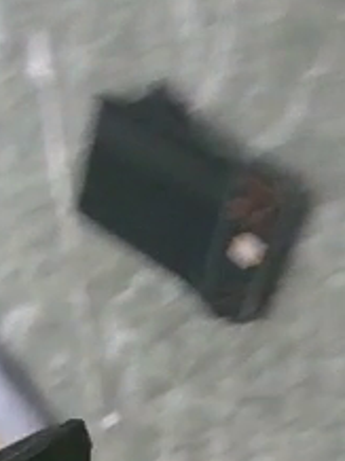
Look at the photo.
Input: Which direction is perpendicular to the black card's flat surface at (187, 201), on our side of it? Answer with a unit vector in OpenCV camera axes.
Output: [-0.73, 0.02, -0.68]
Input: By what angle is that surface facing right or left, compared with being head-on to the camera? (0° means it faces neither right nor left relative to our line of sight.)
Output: 46° left
